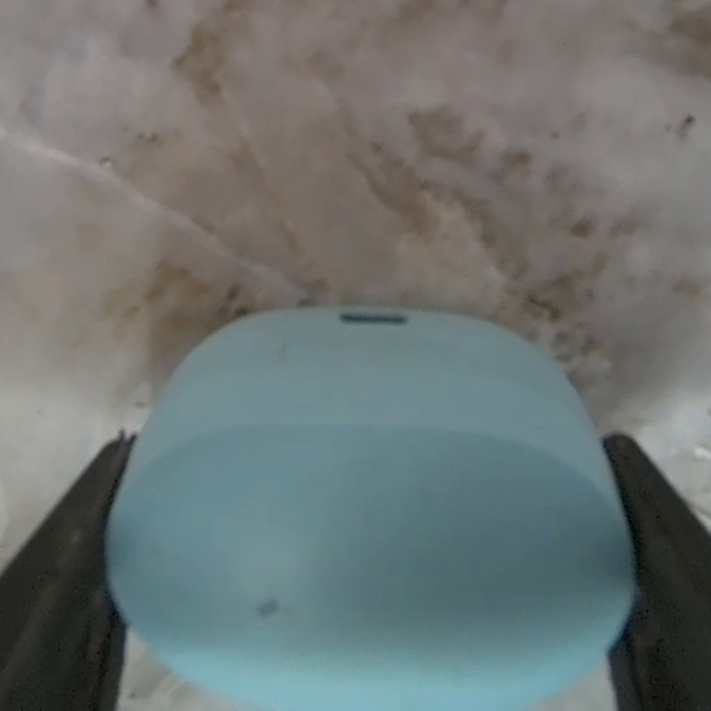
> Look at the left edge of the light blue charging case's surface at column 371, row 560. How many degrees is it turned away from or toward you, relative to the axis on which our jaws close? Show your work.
Normal (right, down, forward): [-0.03, 0.52, -0.85]
Line between the fingertips: [1.00, 0.01, -0.02]
Result: away from me by 1 degree
